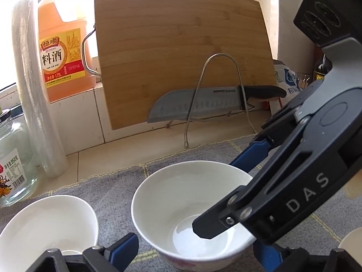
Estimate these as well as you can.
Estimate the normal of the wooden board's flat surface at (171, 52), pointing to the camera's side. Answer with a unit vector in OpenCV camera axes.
[0.41, 0.05, -0.91]

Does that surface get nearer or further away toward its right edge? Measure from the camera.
further away

